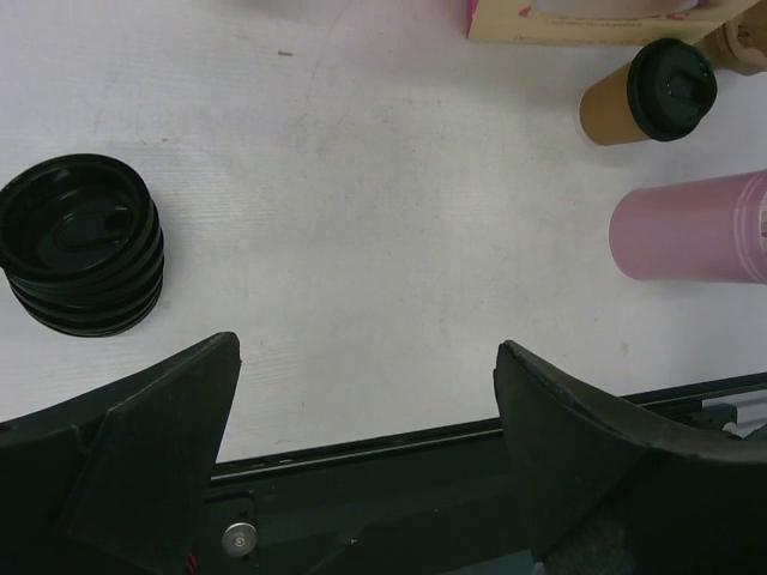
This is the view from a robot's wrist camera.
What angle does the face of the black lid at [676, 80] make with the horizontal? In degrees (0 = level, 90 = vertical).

4°

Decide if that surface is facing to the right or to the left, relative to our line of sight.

right

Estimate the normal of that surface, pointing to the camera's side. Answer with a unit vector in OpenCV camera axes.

x=0.30, y=0.01, z=-0.95

